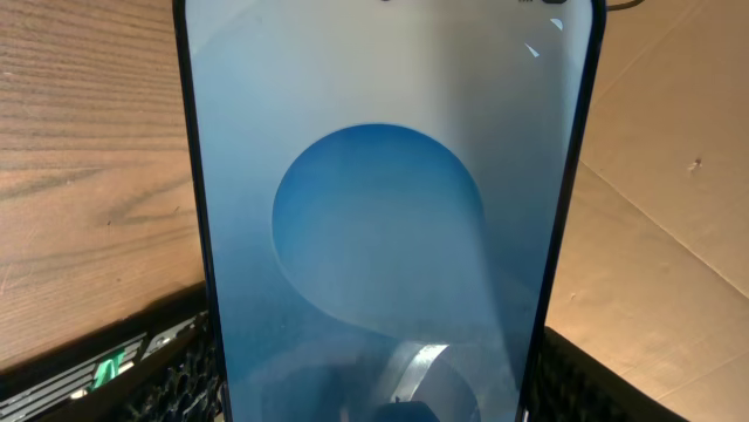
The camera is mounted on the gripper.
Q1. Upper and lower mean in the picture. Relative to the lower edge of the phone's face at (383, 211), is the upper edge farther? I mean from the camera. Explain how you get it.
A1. Normal (right, down, forward): (0.00, 0.30, -0.95)
Result: no

